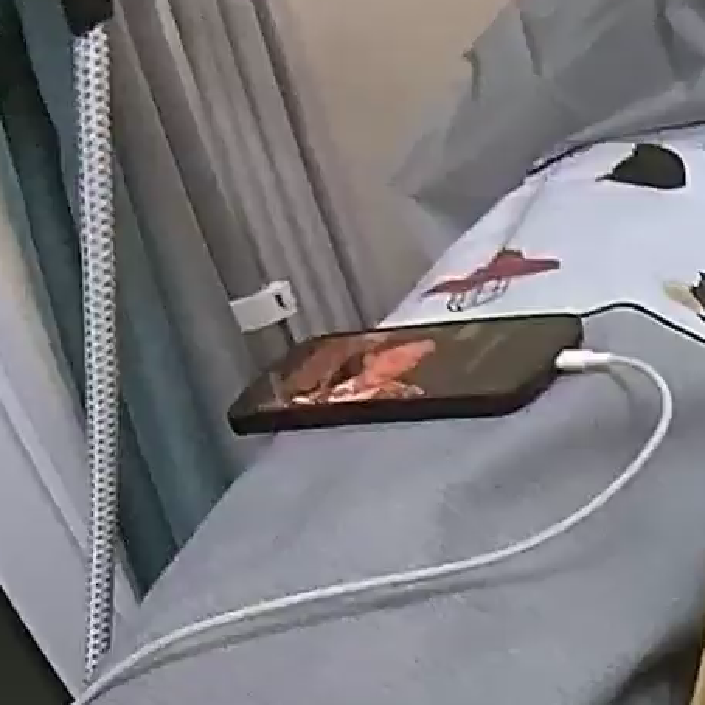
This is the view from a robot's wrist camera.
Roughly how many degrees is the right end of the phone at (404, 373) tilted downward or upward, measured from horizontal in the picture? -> 7 deg up
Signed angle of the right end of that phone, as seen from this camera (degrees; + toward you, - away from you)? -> 30
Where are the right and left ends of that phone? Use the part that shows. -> (584, 356) and (227, 400)
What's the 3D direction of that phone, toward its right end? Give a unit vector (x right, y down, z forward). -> x=0.85, y=-0.08, z=-0.52
